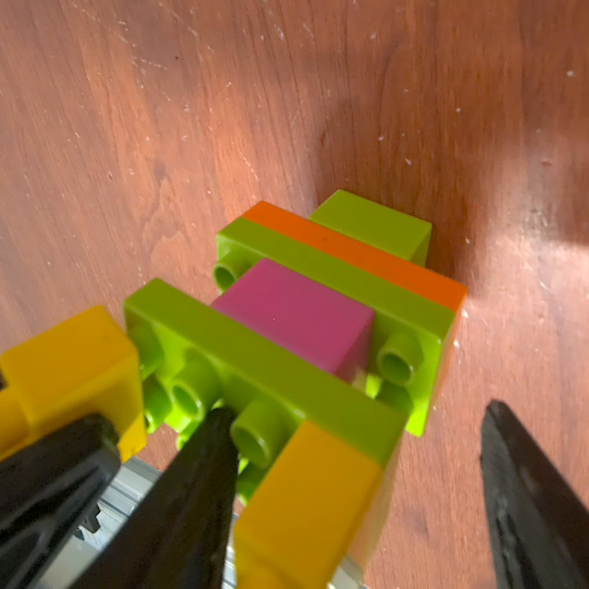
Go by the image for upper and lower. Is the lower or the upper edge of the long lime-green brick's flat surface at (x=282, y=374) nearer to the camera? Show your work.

Normal (right, down, forward): x=-0.06, y=-0.62, z=-0.78
Result: The lower edge.

